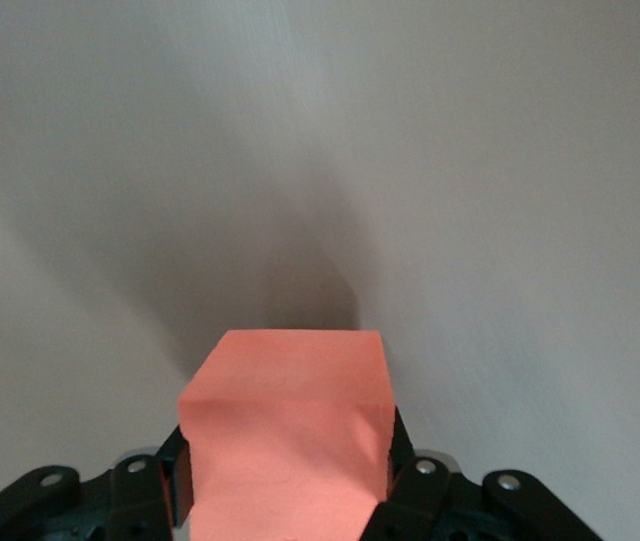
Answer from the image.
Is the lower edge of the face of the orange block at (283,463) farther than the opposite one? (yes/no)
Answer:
Yes
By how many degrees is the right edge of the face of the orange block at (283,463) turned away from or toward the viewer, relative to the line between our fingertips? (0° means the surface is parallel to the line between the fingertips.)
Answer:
3 deg toward
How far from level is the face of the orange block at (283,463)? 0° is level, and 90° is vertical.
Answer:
3 deg
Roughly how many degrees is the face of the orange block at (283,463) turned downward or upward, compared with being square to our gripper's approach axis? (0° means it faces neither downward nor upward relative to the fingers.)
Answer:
6 deg down
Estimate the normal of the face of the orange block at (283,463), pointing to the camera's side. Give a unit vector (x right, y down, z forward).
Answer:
(-0.06, 0.19, -0.98)
